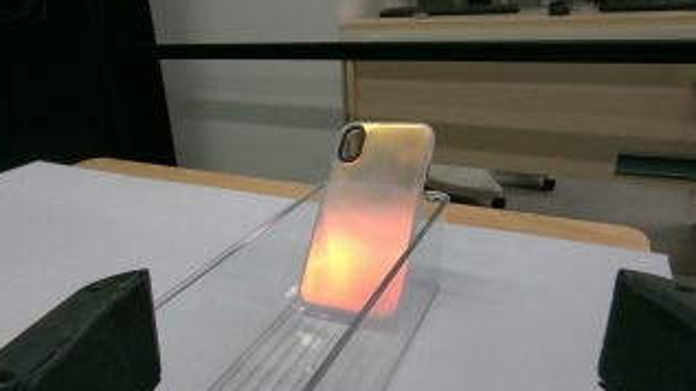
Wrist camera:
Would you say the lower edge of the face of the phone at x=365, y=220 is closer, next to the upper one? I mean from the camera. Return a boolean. true
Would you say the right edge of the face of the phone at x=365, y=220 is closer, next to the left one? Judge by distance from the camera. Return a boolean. true
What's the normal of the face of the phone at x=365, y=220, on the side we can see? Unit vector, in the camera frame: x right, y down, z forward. (-0.32, -0.32, -0.89)
